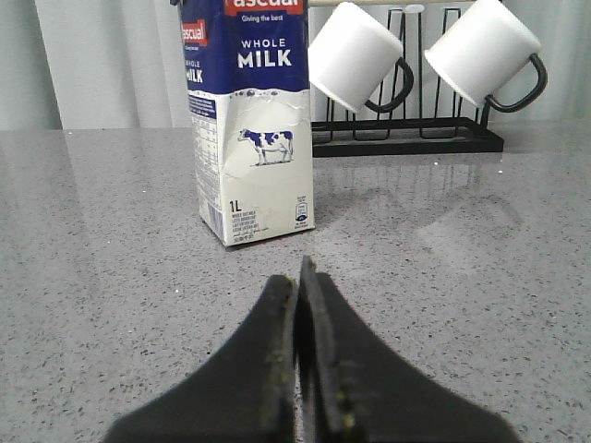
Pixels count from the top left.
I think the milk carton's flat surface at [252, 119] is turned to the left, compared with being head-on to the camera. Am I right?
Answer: no
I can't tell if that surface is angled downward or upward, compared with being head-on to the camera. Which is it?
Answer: down
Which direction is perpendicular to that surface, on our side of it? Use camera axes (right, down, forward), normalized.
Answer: (0.36, 0.37, -0.85)
